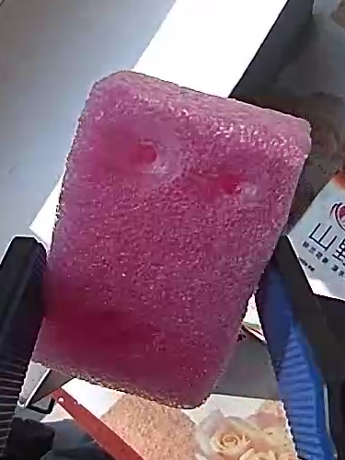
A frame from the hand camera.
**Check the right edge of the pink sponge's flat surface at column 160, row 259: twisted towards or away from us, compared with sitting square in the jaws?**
Towards

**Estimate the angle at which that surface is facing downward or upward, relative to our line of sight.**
Down by 21°

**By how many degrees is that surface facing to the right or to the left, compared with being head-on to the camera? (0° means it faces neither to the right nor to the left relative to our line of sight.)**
Left by 8°

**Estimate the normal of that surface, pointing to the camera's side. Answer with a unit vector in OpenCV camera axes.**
(-0.10, 0.31, -0.95)

